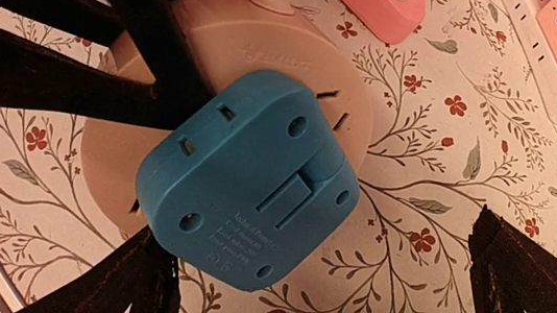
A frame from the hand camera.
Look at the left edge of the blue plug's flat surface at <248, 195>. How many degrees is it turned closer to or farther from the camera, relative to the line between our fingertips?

Closer by 38°.

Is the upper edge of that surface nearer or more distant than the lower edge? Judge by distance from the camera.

Nearer.

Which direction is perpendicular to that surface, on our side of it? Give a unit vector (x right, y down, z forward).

[0.53, 0.48, -0.70]

